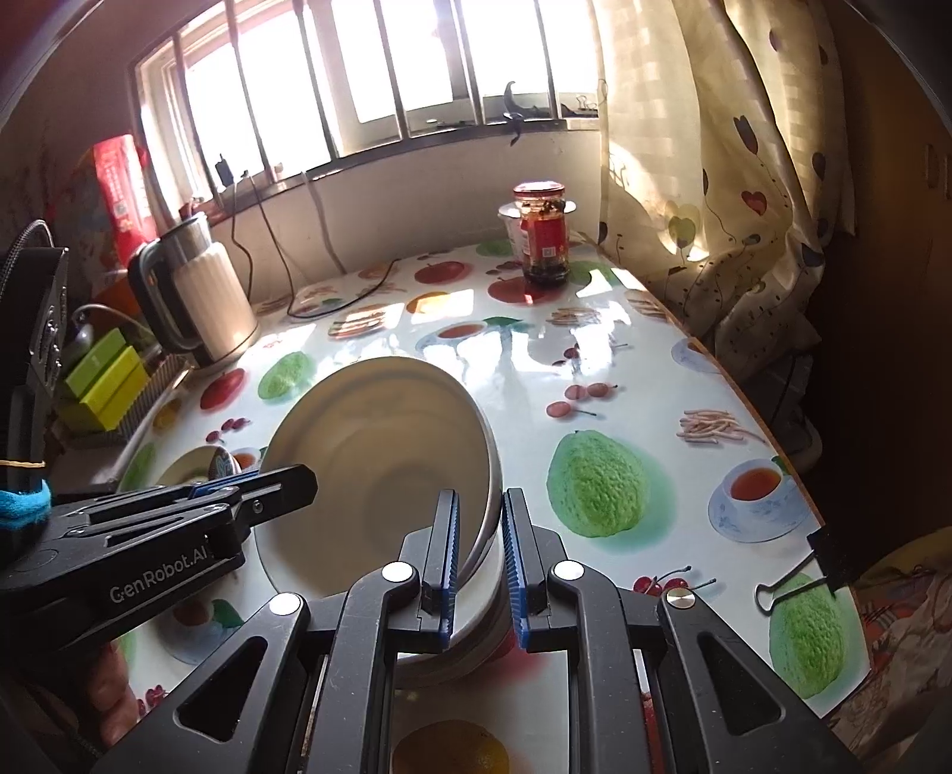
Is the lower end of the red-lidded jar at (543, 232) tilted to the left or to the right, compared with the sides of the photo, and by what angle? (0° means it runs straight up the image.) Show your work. Ends: lower (546, 285); upper (539, 181)
Result: 4° right
